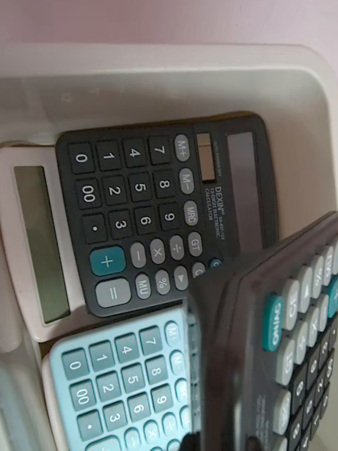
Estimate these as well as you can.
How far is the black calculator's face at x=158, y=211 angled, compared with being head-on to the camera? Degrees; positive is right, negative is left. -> 9
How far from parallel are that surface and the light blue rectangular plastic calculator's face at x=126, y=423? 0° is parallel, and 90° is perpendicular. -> 3°.
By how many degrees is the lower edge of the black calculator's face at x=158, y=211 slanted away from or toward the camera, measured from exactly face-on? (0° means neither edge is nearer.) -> Away from the camera by 2°.
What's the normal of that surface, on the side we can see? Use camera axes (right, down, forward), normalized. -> [0.19, 0.06, -0.98]
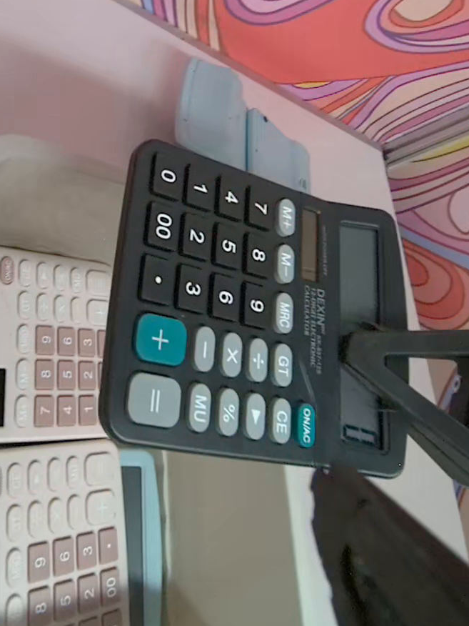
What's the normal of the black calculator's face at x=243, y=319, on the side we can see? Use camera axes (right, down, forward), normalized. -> [0.63, -0.06, -0.78]
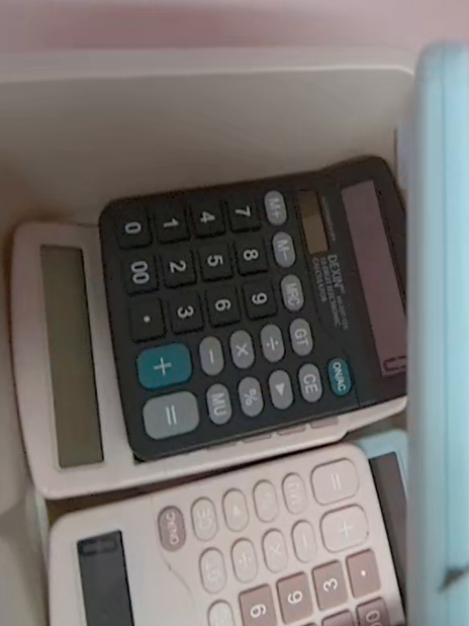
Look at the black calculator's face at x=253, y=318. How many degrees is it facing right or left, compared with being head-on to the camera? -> 0°.
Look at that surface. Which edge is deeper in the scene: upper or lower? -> The upper edge.
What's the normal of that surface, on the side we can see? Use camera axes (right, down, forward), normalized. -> [-0.02, -0.28, -0.96]
